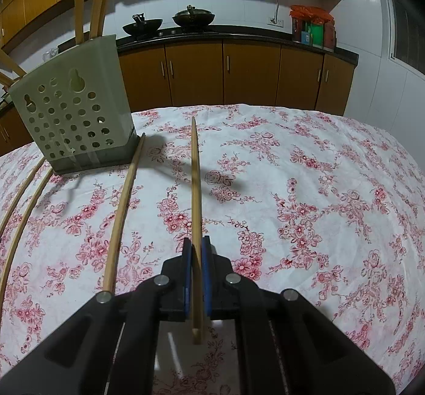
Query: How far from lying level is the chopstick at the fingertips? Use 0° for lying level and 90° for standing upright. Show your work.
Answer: Ends: upper (x=194, y=116); lower (x=198, y=344)
Axis, lower to upper (right, down, forward): [-0.07, -0.73, 0.68]
Up: [0.01, -0.65, -0.76]
Result: 2 degrees
